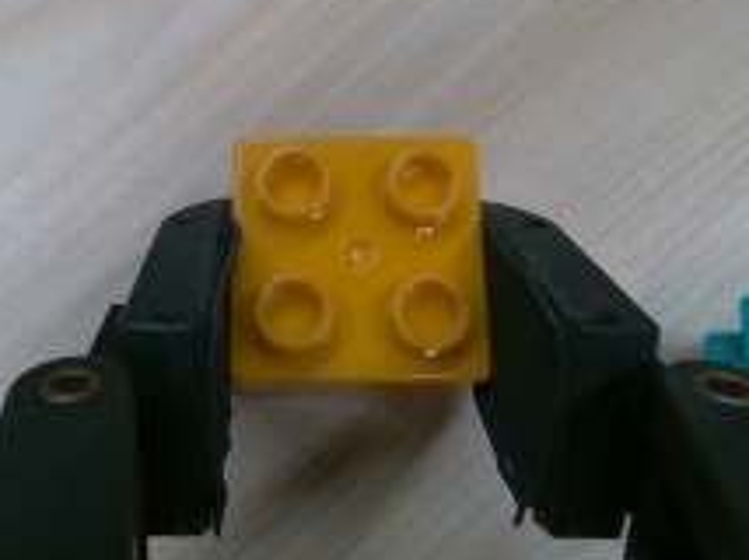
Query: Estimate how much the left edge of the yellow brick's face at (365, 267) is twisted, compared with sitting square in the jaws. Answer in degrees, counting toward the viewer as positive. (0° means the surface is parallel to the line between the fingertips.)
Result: 0
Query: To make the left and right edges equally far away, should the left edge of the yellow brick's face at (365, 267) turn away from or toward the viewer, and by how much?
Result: Turn it away from the viewer by 6°.
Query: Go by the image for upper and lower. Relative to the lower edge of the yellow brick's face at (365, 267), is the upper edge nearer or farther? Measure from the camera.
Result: Farther.
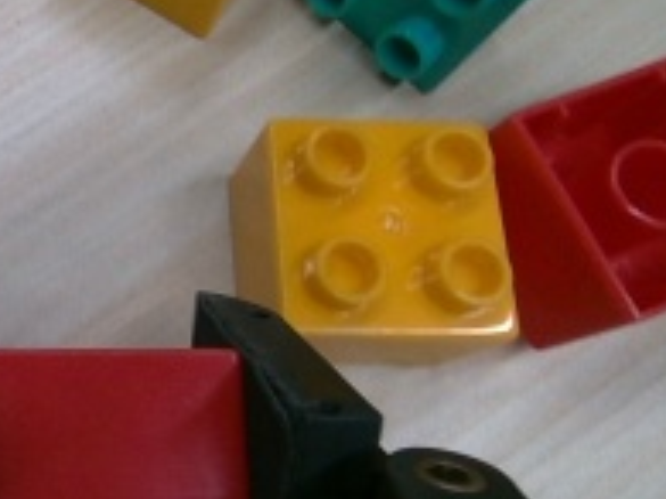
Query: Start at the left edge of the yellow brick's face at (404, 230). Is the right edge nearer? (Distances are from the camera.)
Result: No.
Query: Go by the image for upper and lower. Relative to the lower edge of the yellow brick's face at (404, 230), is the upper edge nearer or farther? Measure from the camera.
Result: Farther.
